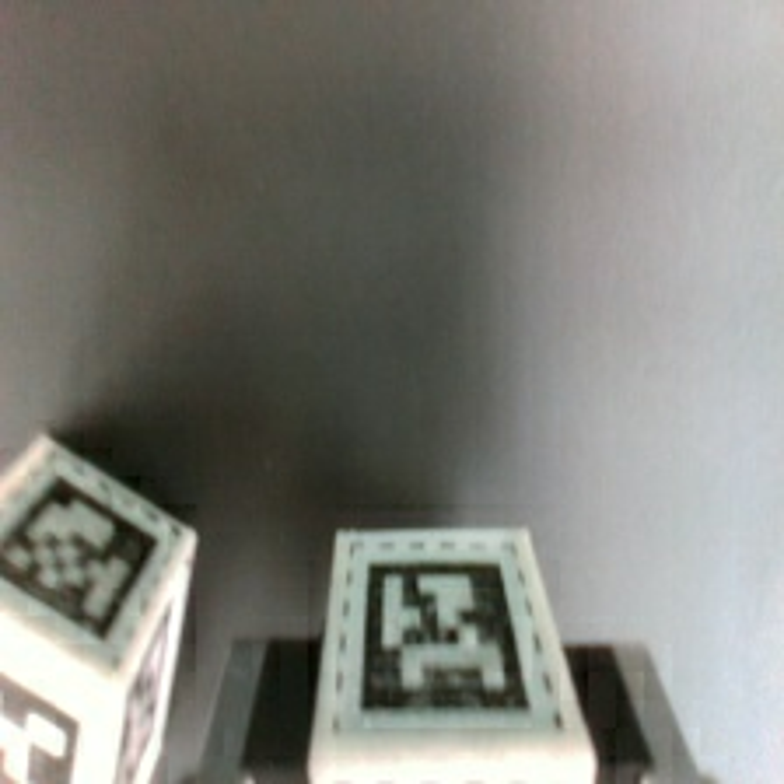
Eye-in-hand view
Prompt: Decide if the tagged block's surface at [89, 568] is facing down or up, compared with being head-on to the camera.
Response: up

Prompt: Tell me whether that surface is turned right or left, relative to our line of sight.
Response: right

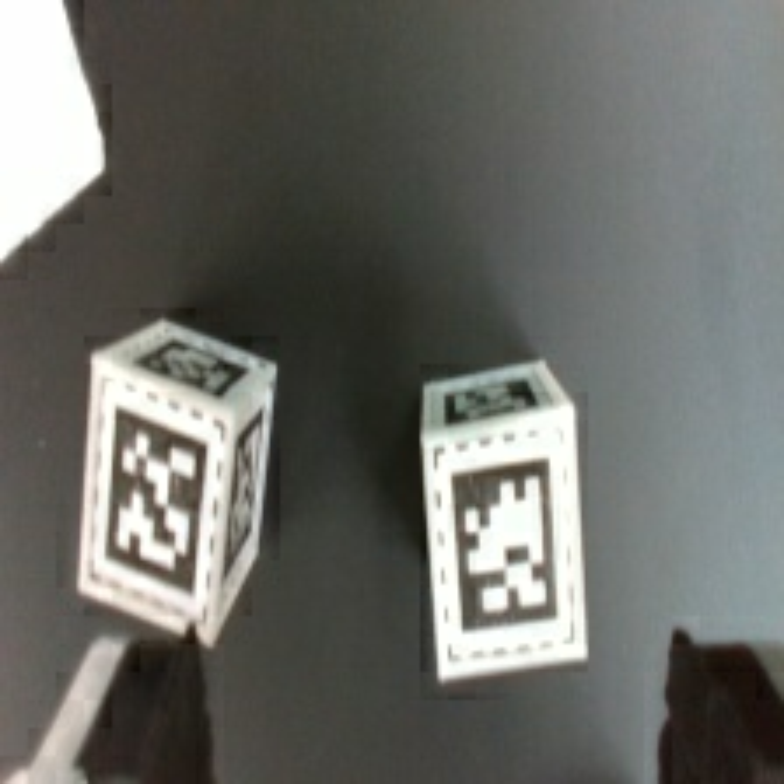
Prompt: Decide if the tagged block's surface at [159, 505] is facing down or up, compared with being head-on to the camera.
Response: down

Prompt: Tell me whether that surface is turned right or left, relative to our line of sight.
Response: left

